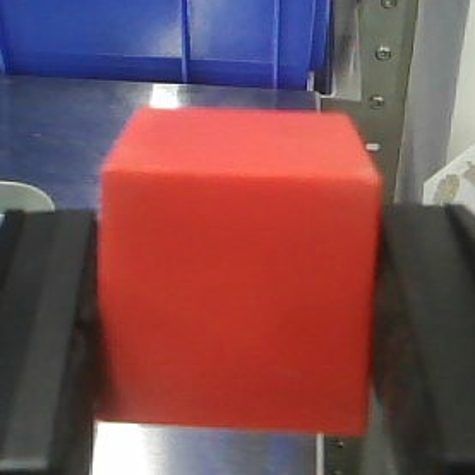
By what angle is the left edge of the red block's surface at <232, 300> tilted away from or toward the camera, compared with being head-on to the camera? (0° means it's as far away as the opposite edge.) 4° toward the camera
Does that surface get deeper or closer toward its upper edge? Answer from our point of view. Closer
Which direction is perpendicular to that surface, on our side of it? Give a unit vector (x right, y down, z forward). x=0.06, y=0.54, z=-0.84
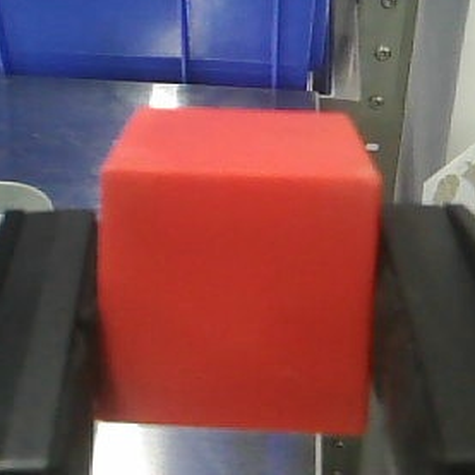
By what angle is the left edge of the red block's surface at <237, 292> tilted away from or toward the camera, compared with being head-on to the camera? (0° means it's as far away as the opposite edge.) 3° toward the camera
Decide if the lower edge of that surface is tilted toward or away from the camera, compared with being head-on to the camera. Away from the camera
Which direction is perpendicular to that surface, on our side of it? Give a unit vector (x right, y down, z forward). x=0.04, y=0.41, z=-0.91
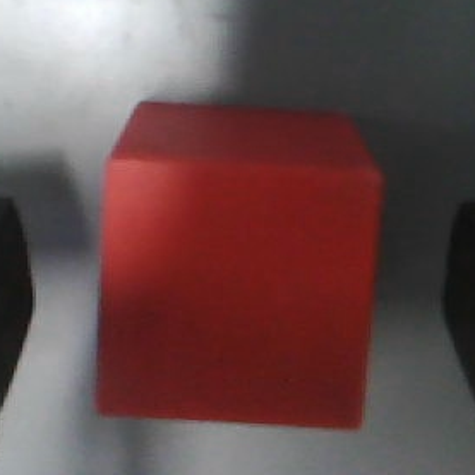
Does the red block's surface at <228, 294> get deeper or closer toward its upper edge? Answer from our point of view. Closer
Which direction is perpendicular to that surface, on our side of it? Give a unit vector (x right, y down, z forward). x=-0.01, y=0.30, z=-0.95
